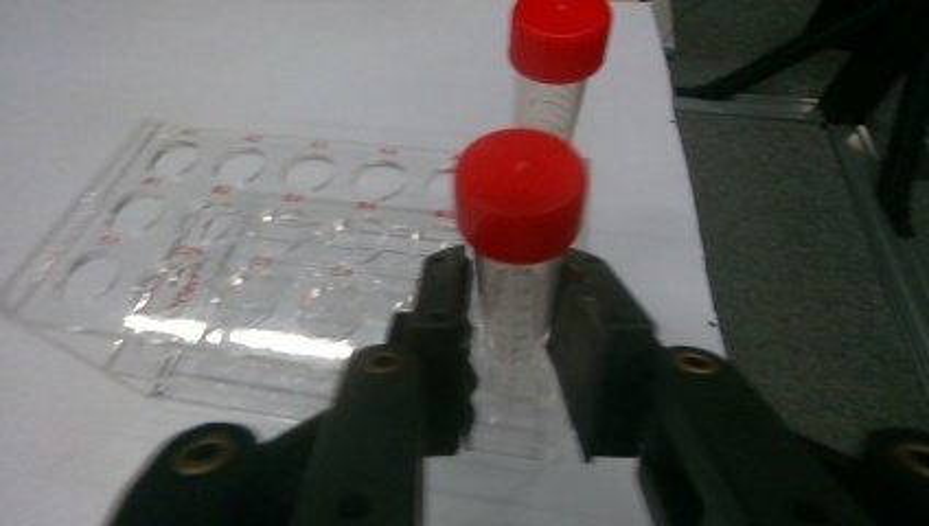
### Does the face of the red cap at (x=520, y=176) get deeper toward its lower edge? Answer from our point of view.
No

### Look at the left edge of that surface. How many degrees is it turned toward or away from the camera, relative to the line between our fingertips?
Away from the camera by 3 degrees

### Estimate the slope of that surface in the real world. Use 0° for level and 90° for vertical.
6 degrees

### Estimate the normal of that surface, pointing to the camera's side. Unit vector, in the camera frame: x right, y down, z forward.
(-0.05, -0.47, -0.88)

